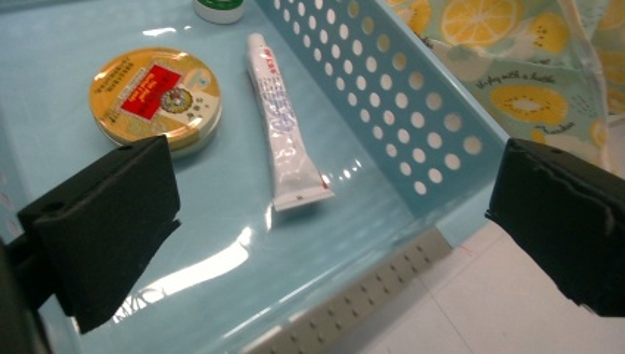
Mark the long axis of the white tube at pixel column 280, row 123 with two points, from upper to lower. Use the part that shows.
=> column 254, row 34 and column 303, row 204
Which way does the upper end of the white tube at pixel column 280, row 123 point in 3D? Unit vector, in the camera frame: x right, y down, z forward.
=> [-0.28, -0.90, 0.33]
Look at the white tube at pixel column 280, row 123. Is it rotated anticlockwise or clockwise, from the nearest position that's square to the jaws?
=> anticlockwise
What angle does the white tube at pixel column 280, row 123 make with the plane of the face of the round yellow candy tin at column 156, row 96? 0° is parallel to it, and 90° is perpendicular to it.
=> 2°
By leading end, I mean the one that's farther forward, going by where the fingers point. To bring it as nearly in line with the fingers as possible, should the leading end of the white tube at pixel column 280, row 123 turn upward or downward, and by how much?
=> turn it down by 52°
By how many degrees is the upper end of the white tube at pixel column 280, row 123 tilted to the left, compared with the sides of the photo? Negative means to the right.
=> 16
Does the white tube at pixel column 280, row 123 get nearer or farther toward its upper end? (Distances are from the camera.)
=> farther
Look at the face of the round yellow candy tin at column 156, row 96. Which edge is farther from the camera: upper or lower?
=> upper
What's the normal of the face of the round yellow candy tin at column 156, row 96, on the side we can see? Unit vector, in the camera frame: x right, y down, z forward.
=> [0.22, -0.42, -0.88]
